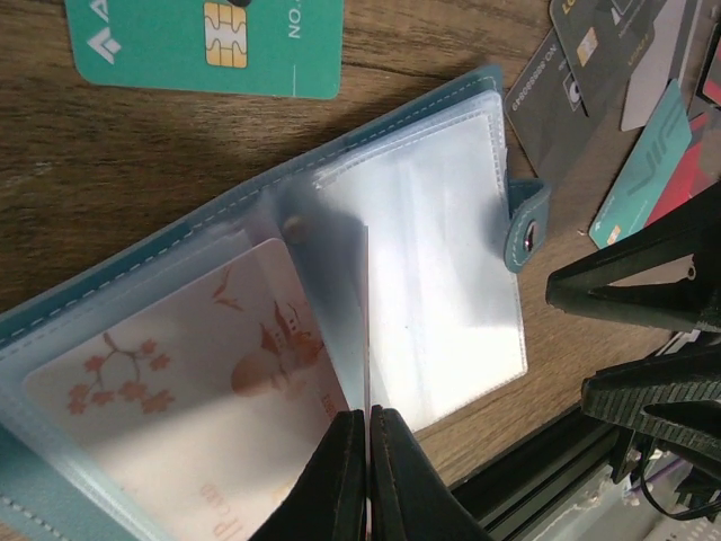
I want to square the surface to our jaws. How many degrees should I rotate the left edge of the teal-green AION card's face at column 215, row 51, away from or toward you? Turn it 37 degrees away from me.
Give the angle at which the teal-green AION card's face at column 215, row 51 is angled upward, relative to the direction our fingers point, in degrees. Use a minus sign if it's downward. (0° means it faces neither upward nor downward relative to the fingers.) 0
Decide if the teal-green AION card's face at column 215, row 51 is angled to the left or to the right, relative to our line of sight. Right.
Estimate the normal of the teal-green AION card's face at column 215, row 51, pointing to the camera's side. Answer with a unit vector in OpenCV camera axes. x=0.59, y=0.32, z=-0.74
